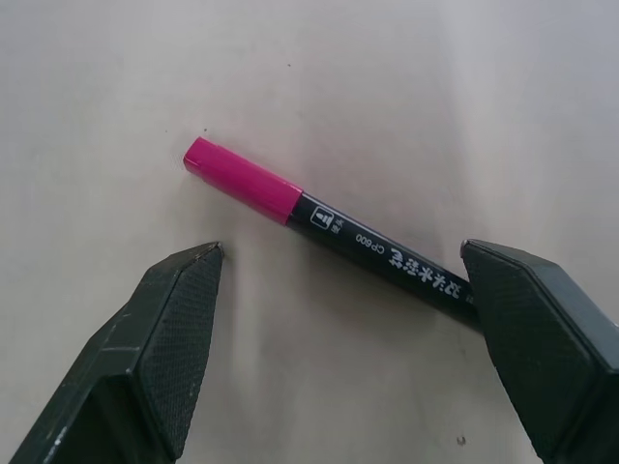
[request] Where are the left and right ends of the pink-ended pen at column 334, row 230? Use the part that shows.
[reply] column 188, row 149 and column 487, row 315
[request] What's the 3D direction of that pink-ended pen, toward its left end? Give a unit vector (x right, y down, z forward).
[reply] x=-0.87, y=-0.48, z=0.03
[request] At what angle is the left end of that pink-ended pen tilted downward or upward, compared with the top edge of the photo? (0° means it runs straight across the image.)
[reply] 29° upward.
